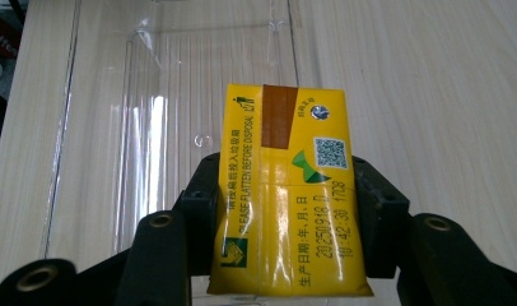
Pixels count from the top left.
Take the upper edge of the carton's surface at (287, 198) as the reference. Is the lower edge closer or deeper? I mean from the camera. Closer
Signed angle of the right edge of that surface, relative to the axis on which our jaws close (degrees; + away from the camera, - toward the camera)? -2
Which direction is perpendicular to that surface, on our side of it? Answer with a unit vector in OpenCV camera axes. [-0.01, -0.38, -0.92]
